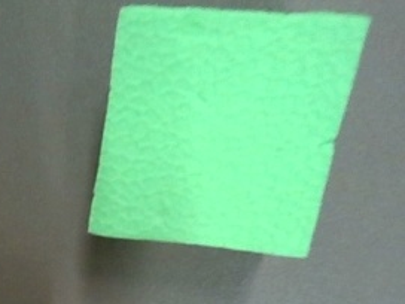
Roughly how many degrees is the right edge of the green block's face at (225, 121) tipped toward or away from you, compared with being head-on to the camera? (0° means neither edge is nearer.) 7 degrees away from me
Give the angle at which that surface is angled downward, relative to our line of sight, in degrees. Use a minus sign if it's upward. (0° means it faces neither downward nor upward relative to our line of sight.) -5
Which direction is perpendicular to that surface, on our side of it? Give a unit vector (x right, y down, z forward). [0.09, -0.05, -0.99]
